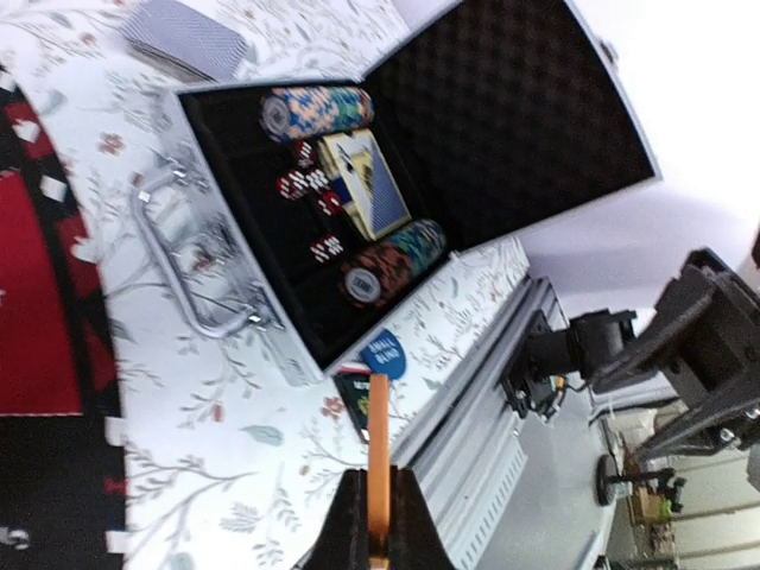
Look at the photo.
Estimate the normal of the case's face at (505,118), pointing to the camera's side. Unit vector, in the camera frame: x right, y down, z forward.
(-0.60, 0.41, -0.69)

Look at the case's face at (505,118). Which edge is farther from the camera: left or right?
The left edge

